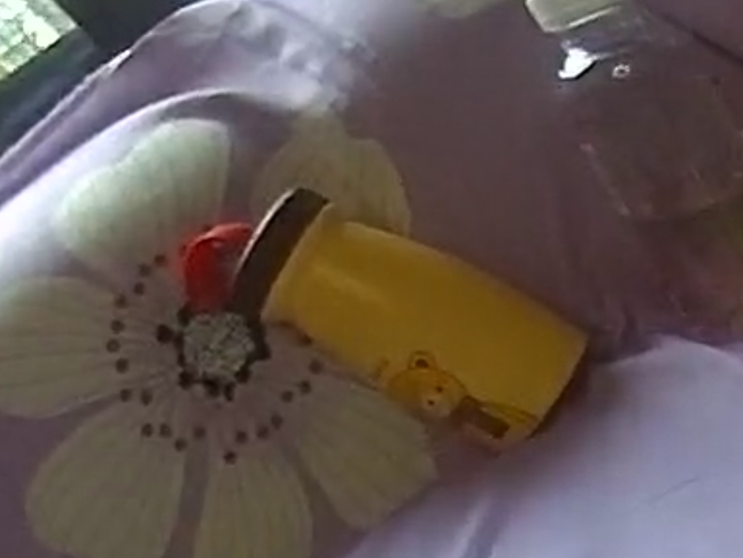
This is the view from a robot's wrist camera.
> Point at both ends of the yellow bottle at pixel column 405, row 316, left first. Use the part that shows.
column 251, row 235 and column 554, row 406
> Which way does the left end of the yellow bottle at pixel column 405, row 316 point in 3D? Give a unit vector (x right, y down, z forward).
x=-0.85, y=-0.51, z=0.13
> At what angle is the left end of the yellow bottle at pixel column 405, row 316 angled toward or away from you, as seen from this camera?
Away by 5°
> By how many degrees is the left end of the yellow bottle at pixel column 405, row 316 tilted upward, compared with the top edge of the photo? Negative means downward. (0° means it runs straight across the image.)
29
